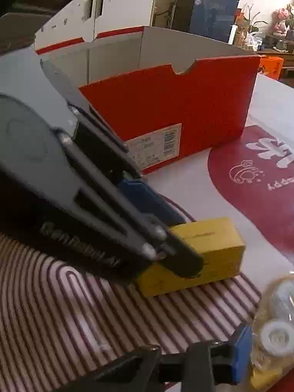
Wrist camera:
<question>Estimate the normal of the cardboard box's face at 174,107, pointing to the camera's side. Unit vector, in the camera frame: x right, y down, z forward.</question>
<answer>[0.54, 0.51, -0.67]</answer>
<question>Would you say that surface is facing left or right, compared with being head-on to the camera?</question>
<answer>Right.</answer>
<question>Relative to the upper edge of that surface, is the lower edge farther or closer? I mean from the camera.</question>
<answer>Farther.</answer>
